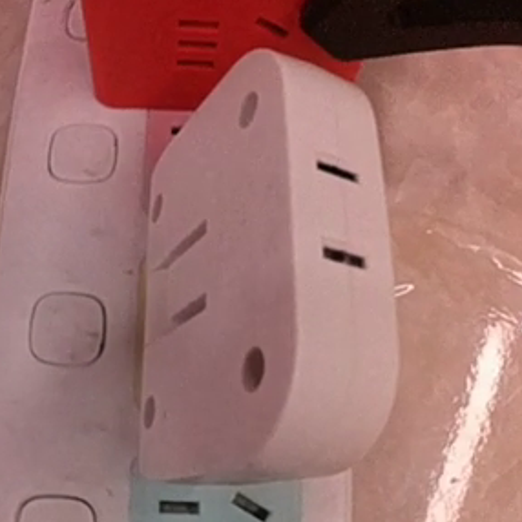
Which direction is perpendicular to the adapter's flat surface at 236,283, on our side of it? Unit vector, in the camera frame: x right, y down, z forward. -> x=-0.83, y=-0.20, z=-0.52
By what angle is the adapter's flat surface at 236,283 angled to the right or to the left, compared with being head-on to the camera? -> To the left by 60 degrees.
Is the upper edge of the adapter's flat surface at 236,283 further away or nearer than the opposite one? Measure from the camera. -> Further away.
